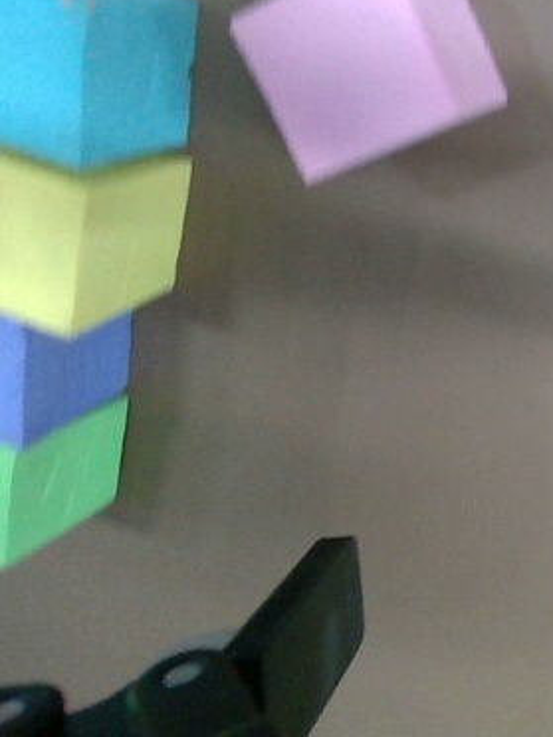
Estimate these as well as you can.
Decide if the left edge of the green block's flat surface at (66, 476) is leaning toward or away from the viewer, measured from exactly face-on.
Toward.
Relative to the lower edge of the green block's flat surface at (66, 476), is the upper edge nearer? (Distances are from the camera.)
Yes.
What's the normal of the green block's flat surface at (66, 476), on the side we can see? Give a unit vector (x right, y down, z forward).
(0.83, 0.35, -0.43)
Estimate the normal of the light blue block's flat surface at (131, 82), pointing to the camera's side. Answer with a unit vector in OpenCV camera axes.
(0.85, 0.34, -0.40)
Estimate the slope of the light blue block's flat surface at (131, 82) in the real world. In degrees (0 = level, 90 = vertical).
89 degrees.
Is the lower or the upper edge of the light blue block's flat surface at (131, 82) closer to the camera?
Upper.
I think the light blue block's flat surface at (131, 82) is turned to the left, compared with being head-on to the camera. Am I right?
No.
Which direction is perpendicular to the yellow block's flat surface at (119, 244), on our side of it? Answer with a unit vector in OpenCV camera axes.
(0.84, 0.36, -0.40)
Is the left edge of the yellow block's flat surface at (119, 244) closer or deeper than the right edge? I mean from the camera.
Closer.
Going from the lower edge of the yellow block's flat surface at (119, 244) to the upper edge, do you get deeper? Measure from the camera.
No.
